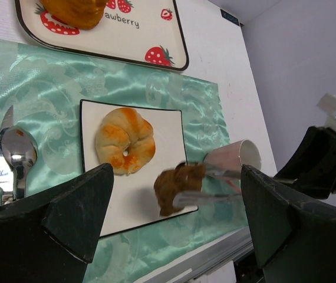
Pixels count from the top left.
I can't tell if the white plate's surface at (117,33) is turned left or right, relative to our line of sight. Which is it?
right
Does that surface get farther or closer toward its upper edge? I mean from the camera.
farther
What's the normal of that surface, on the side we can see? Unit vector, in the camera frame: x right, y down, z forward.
x=0.61, y=-0.23, z=-0.76
